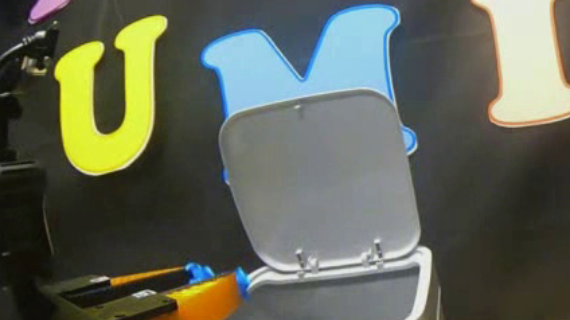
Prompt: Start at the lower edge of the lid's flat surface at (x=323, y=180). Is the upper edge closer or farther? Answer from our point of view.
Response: closer

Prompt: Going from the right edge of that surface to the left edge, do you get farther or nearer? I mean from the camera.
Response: farther

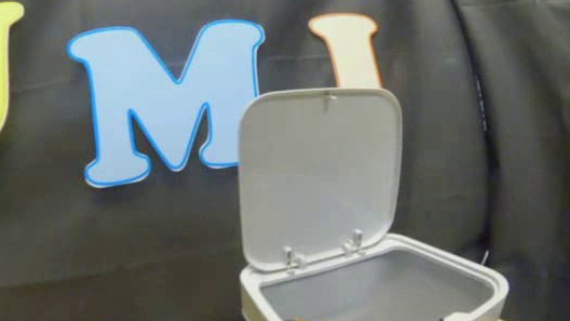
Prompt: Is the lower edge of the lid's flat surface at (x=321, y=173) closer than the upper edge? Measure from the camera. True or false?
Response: false

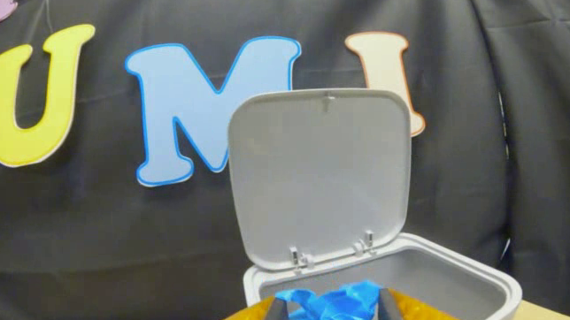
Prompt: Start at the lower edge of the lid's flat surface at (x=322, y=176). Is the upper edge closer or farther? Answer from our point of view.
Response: closer

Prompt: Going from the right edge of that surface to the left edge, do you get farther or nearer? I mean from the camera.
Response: nearer

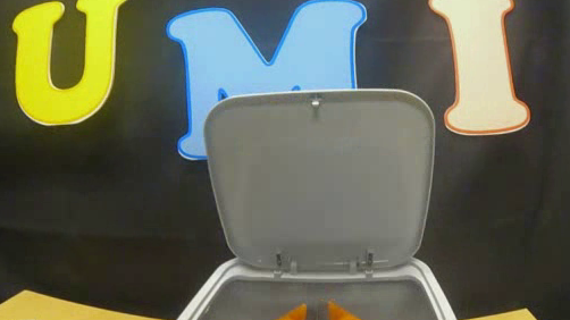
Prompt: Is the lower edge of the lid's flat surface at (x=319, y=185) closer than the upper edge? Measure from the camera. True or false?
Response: false

